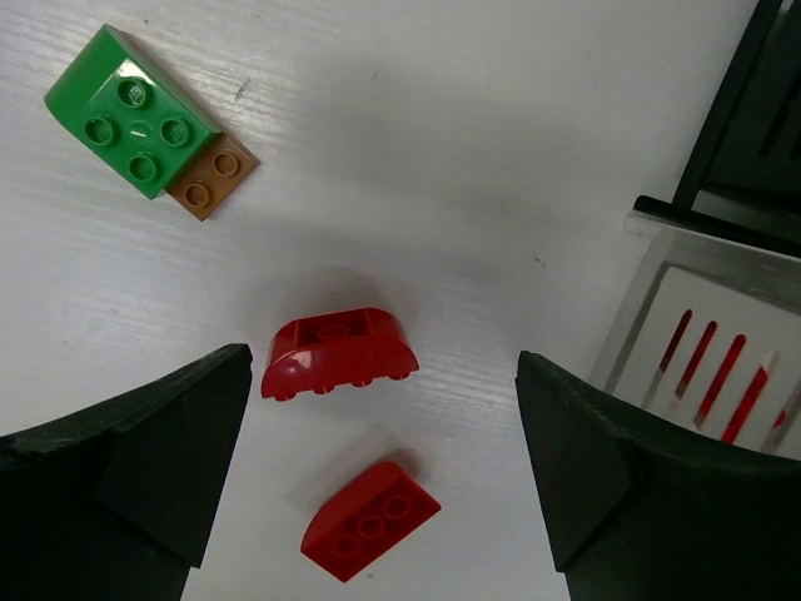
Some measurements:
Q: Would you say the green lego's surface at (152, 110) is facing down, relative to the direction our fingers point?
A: No.
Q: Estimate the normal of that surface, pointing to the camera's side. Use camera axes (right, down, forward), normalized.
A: [0.13, 0.31, -0.94]
